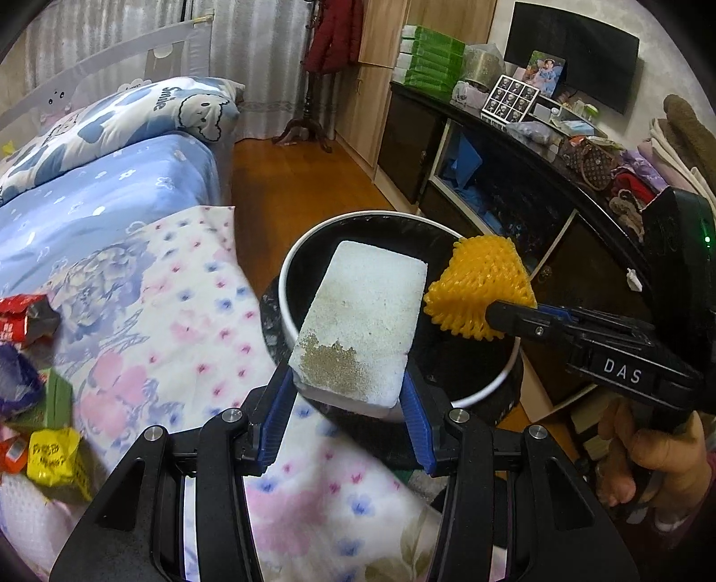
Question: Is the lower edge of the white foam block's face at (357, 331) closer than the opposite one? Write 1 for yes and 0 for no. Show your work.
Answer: Normal (right, down, forward): (0.08, -0.56, -0.83)
Result: 1

